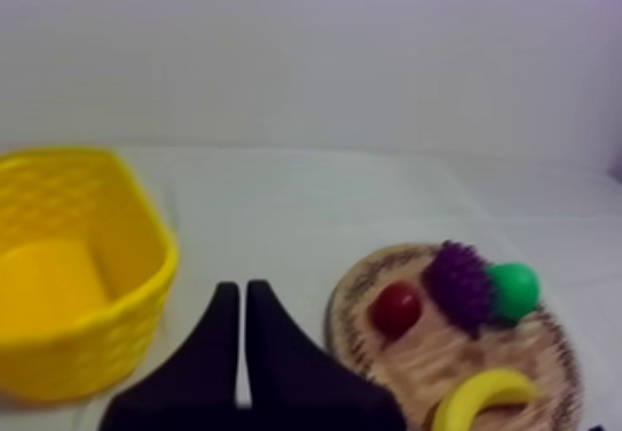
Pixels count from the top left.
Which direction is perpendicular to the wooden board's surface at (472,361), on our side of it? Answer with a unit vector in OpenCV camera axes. x=0.18, y=-0.85, z=-0.50
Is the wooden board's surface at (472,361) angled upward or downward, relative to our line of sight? Upward.
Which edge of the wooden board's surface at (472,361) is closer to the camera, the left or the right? The left edge.
